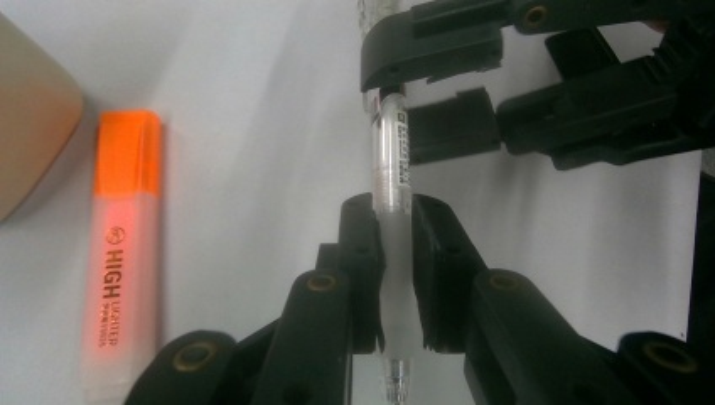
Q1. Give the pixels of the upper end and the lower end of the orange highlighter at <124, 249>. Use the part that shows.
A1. <135, 108> and <112, 404>

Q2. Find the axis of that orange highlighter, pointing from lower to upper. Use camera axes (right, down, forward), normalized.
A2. [-0.08, -0.97, 0.25]

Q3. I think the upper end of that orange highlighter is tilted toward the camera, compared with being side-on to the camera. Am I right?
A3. no

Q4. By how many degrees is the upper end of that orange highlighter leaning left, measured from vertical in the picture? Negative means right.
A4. -4

